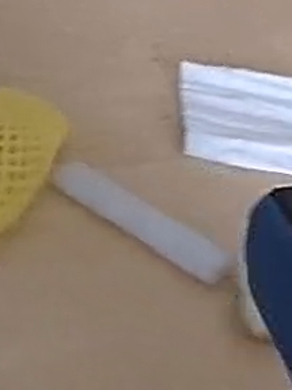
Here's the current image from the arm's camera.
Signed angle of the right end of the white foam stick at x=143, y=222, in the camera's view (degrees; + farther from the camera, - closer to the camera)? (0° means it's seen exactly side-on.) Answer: -20
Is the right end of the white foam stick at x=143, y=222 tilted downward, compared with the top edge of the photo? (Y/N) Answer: Y
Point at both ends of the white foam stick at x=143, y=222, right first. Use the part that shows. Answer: x=228, y=276 and x=58, y=166
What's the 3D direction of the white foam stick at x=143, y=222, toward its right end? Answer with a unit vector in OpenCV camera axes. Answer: (0.79, 0.50, -0.36)
